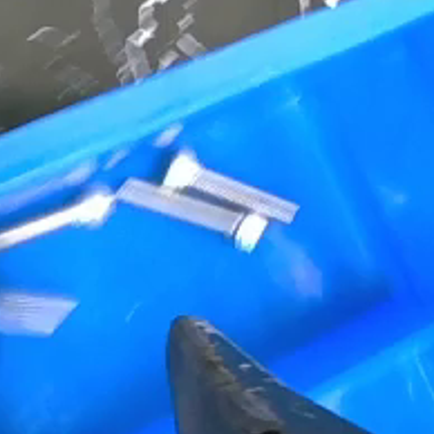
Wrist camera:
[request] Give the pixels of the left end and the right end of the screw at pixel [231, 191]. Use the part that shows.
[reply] [168, 167] and [295, 216]
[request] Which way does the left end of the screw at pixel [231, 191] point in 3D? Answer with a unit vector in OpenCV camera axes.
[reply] [-0.85, -0.33, -0.41]
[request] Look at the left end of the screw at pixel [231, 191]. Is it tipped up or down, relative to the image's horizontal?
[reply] up
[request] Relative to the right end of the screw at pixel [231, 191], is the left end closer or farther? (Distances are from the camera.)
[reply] closer
